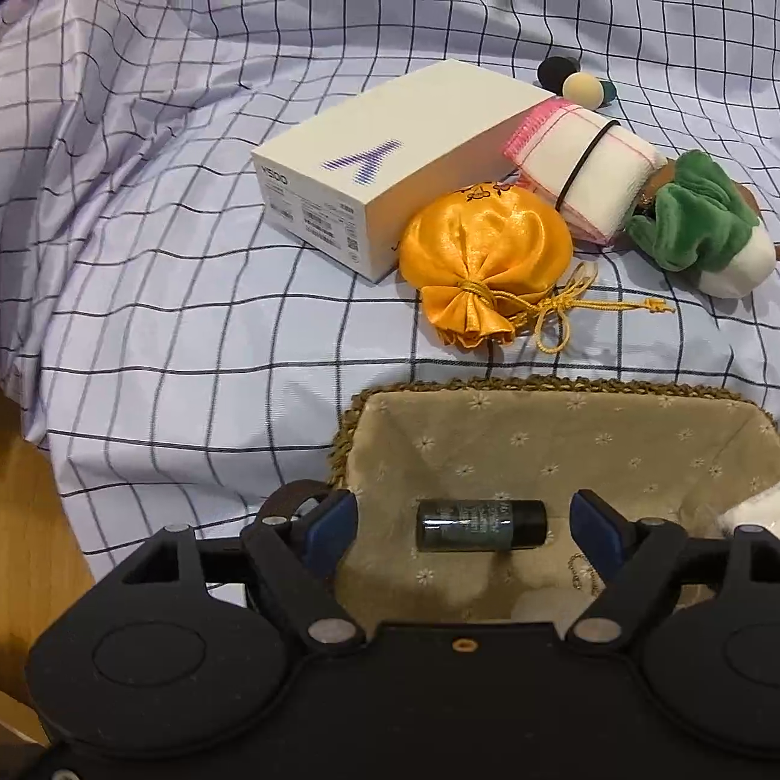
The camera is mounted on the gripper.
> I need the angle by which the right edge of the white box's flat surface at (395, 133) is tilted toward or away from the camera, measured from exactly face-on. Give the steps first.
Normal (right, down, forward): (-0.06, -0.46, -0.88)
Result: 2 deg toward the camera
